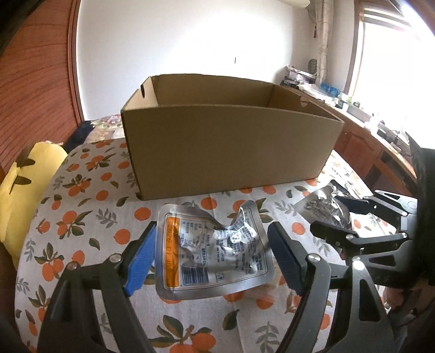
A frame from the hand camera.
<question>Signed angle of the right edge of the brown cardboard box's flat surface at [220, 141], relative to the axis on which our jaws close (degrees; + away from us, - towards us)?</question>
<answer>14</answer>
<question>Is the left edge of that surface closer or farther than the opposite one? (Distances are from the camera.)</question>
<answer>closer</answer>
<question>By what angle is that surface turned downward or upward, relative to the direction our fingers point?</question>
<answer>31 degrees down</answer>
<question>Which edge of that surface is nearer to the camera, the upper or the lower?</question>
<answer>upper</answer>
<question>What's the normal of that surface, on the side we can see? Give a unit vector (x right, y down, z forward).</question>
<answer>x=0.26, y=0.69, z=-0.68</answer>
